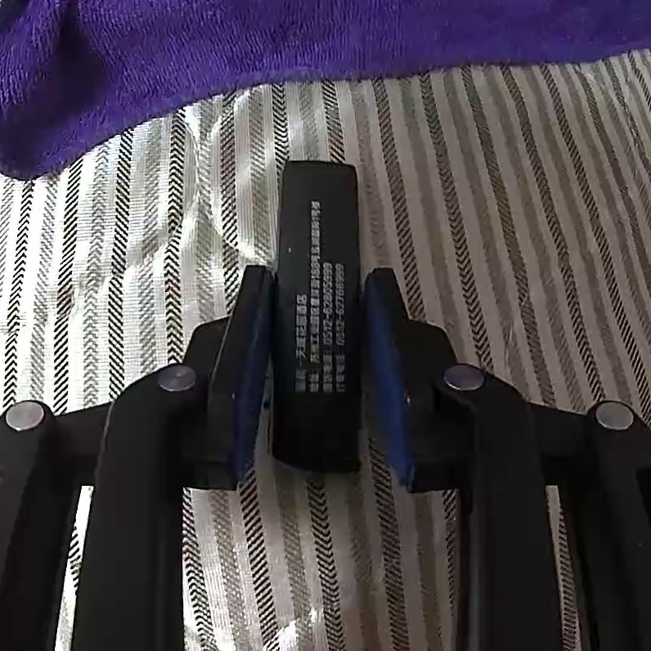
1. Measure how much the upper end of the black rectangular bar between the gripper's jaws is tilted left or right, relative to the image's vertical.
0 degrees
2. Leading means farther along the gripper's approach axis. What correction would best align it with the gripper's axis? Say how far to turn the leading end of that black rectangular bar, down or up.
turn it down by 47 degrees
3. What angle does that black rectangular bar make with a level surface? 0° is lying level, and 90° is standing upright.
1 degree
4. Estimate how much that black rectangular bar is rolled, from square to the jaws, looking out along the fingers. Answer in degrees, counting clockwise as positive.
-1
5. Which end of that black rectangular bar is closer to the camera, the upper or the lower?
lower
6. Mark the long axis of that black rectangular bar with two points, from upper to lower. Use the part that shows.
(315, 160) and (317, 474)
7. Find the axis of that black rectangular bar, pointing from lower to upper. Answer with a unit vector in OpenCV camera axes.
(-0.01, -0.99, 0.14)
